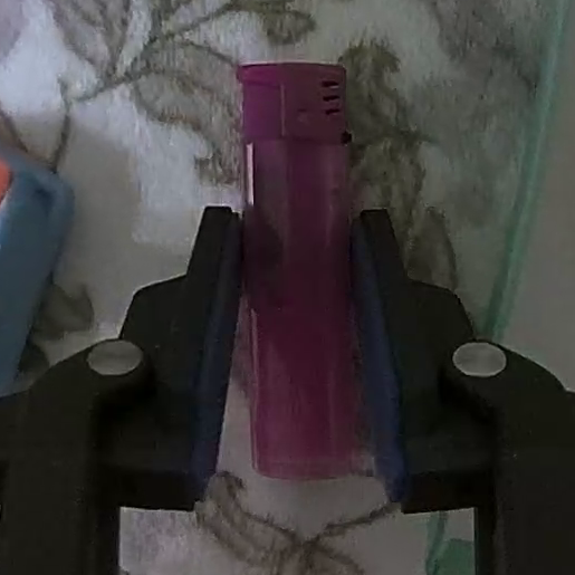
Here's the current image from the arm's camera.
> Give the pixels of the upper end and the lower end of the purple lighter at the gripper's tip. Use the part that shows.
column 288, row 62 and column 308, row 480
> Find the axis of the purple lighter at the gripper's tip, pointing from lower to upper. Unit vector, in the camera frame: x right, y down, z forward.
(-0.05, -0.98, -0.21)
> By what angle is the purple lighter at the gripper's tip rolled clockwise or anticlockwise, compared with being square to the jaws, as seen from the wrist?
3 degrees anticlockwise
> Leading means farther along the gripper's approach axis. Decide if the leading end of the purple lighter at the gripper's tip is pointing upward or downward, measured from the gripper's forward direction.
up
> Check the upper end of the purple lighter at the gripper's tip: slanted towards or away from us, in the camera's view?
towards
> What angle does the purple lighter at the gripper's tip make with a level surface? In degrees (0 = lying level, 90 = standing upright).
1 degree
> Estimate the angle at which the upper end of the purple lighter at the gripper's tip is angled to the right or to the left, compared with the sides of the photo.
3 degrees left
